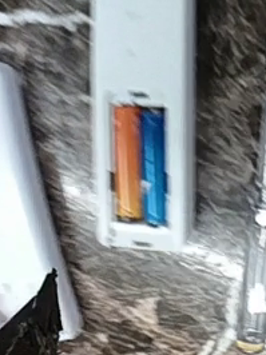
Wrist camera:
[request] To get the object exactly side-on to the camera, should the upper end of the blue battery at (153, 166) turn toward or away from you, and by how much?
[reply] Turn it 13 deg away from me
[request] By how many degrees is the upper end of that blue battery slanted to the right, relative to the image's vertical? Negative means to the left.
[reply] -2
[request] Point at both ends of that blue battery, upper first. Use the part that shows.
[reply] (151, 108) and (155, 225)
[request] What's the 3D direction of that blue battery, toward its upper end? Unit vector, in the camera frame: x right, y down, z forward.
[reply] (-0.04, -0.97, -0.25)
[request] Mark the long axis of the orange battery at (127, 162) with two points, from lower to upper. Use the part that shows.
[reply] (128, 219) and (127, 106)
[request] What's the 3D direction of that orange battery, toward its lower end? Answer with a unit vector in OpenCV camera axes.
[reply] (0.01, 0.97, 0.26)
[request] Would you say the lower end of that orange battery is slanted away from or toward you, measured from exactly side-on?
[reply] Away
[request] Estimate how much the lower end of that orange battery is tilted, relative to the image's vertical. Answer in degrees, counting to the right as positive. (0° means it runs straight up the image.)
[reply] 1
